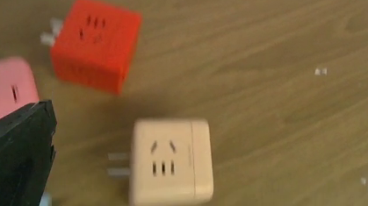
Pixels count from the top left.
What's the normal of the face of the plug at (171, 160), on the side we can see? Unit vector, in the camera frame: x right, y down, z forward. x=0.18, y=-0.32, z=-0.93
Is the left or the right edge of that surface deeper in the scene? Right
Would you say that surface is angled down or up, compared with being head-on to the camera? Up
